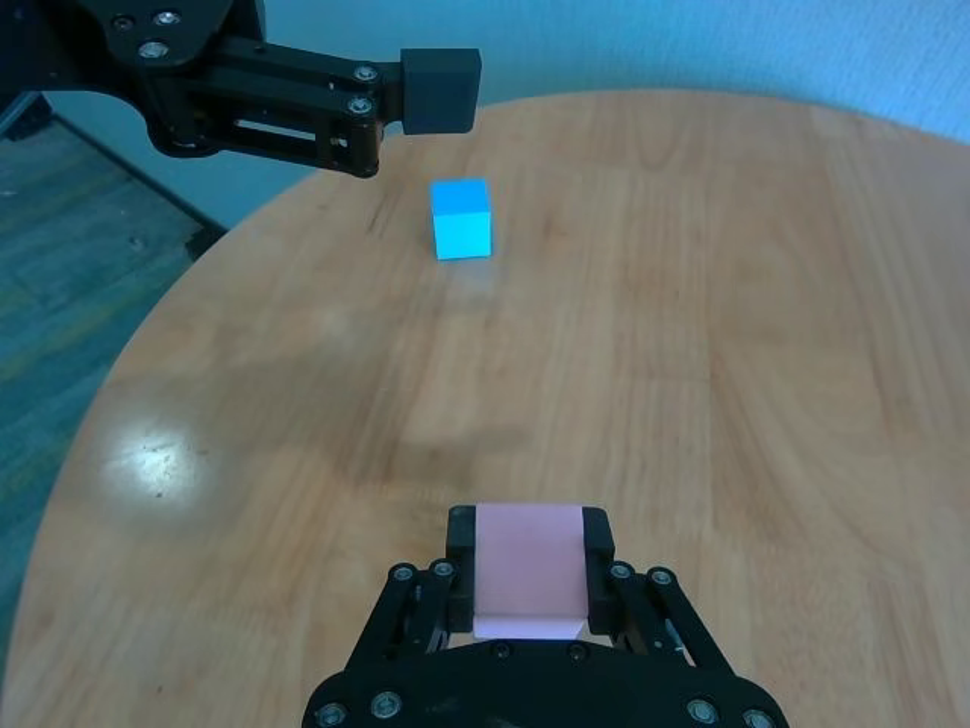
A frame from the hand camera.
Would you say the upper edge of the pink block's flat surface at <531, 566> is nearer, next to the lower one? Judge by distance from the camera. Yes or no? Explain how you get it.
Normal (right, down, forward): (0.05, -0.61, -0.79)
Result: No

